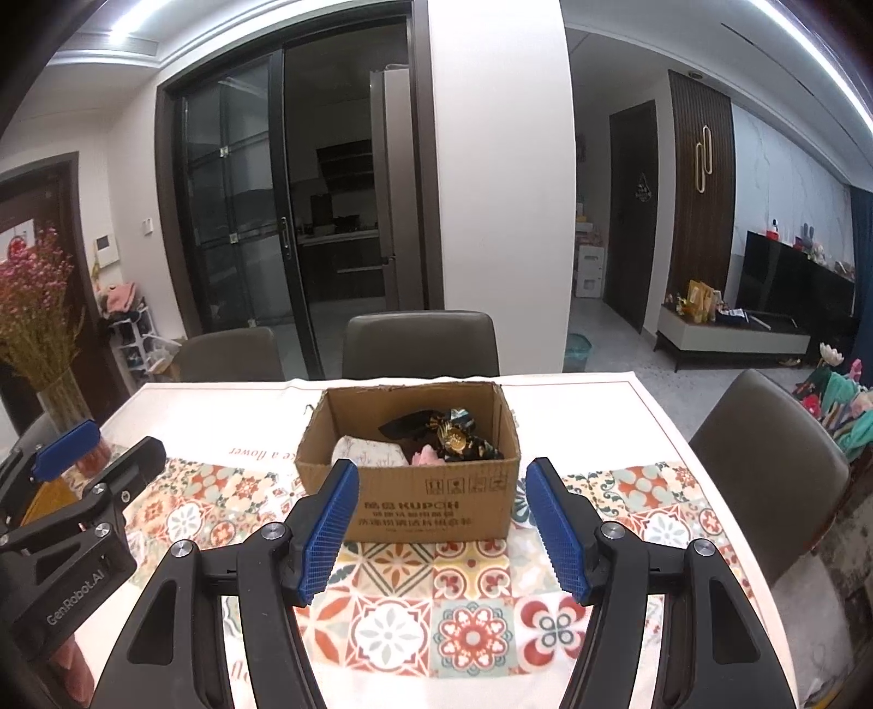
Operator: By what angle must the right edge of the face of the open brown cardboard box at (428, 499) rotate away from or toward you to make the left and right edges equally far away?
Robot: turn it away from me by 1 degree
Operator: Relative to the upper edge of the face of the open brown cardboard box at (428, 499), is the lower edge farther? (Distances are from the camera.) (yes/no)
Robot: yes
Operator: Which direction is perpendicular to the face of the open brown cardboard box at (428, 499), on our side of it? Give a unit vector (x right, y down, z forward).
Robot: [0.00, 0.47, -0.88]
